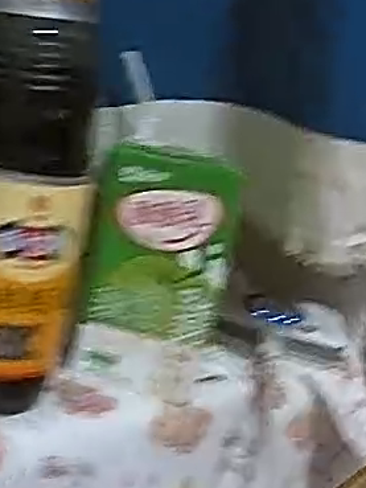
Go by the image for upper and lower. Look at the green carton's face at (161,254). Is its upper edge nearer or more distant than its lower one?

nearer

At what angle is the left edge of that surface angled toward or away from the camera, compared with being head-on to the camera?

0°

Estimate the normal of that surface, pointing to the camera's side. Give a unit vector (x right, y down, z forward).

x=0.02, y=0.24, z=-0.97

